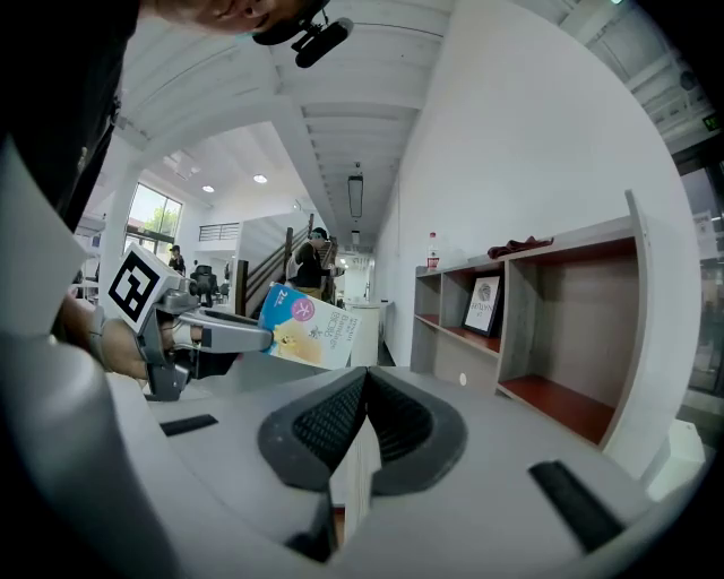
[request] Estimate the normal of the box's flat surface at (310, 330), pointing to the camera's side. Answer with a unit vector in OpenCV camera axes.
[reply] (0.38, -0.10, -0.92)
